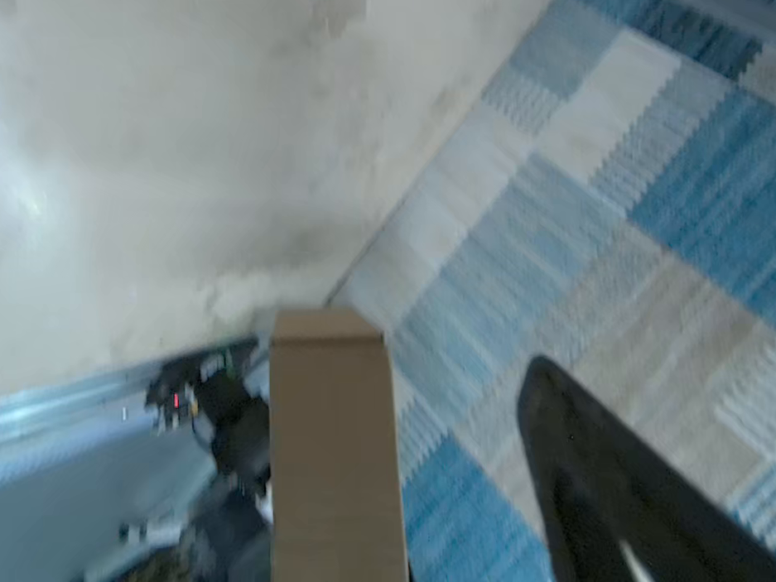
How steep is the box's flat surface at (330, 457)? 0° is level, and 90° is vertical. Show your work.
Normal (right, down, forward): (0.13, 0.05, -0.99)
Up: (0.70, 0.68, -0.20)
Result: 71°
